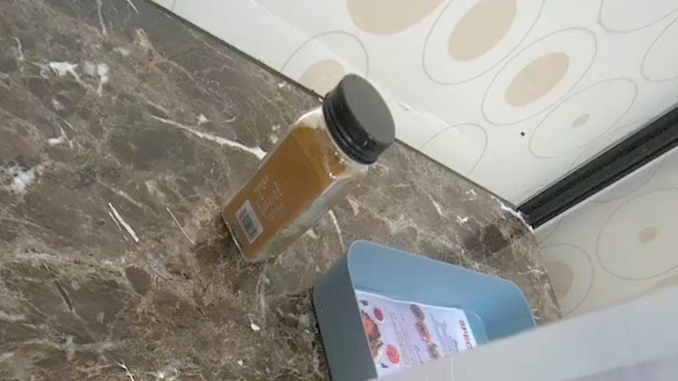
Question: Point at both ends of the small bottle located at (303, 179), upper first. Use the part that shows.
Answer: (382, 97) and (236, 248)

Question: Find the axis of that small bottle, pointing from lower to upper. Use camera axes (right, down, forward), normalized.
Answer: [0.71, -0.58, -0.41]

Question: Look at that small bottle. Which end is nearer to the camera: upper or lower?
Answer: Upper

